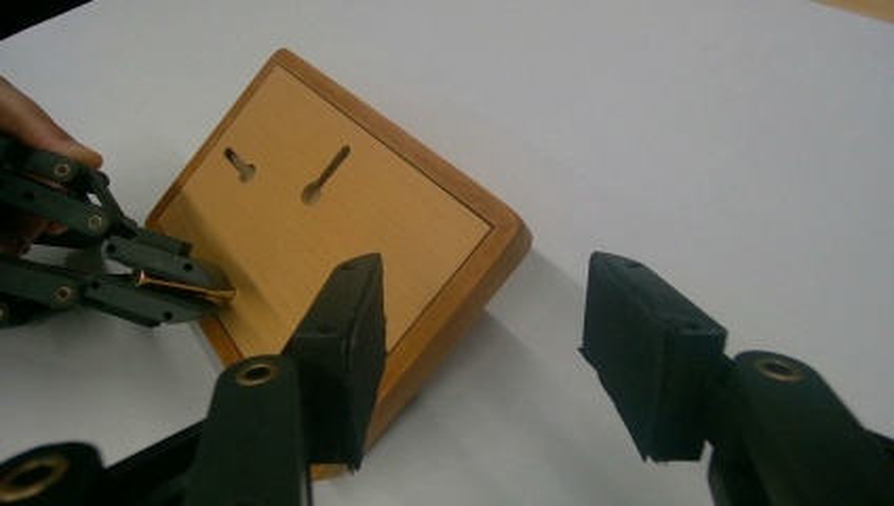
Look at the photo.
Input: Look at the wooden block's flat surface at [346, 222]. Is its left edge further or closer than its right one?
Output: Further
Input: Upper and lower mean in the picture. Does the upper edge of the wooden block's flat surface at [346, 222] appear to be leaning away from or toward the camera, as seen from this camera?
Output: Away
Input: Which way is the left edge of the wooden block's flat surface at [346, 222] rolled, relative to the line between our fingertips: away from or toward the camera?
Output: Away
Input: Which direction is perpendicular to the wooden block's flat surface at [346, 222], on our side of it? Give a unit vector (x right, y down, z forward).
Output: x=-0.41, y=-0.23, z=-0.88
